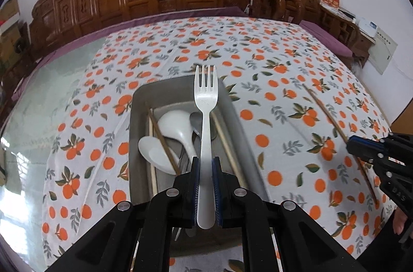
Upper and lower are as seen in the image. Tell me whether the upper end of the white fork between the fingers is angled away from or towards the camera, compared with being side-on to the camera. away from the camera
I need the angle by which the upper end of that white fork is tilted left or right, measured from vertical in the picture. 0 degrees
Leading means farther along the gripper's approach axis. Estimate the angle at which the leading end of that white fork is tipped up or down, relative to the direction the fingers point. up by 44 degrees
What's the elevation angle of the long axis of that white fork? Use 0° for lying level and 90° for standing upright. 5 degrees
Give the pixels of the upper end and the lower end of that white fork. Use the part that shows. column 206, row 65 and column 206, row 229
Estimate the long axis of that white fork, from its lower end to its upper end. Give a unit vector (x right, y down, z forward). (0.00, -0.90, 0.43)
